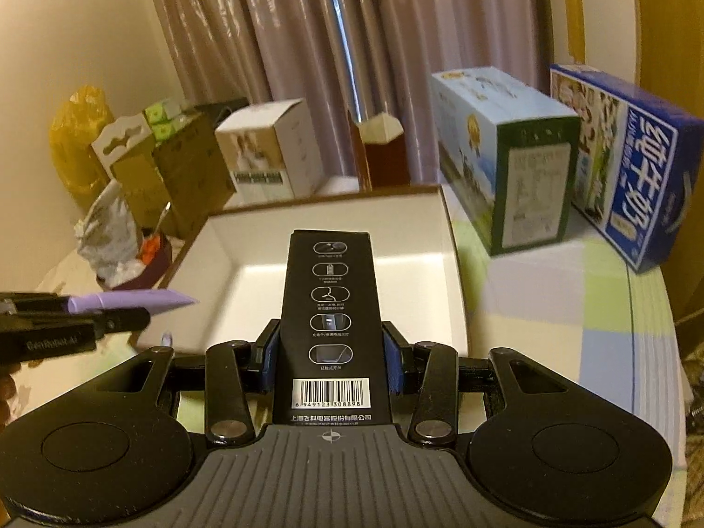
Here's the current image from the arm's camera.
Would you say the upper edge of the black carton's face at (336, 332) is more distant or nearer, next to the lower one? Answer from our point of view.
more distant
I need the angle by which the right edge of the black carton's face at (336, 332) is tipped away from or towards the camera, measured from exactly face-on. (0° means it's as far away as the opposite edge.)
0°
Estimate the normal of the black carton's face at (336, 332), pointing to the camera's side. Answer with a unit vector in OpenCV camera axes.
[0.03, -0.72, -0.69]
